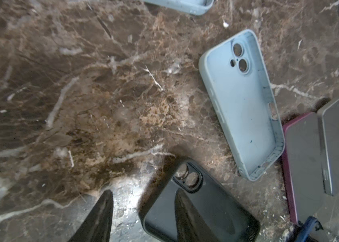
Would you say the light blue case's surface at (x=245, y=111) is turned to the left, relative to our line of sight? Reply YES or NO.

NO

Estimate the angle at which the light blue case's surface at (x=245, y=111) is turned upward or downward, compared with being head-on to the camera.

1 degree down

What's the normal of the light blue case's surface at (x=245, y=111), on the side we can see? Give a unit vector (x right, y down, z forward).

(0.48, 0.06, -0.88)

